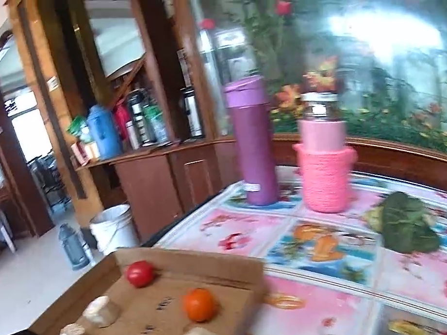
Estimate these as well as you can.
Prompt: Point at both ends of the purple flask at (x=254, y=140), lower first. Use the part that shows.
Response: (x=262, y=205) and (x=242, y=76)

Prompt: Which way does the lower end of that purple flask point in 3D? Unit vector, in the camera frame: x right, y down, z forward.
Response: [0.16, 0.96, 0.22]

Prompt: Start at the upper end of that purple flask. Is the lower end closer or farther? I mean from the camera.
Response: farther

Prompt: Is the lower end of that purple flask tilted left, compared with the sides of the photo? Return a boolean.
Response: false

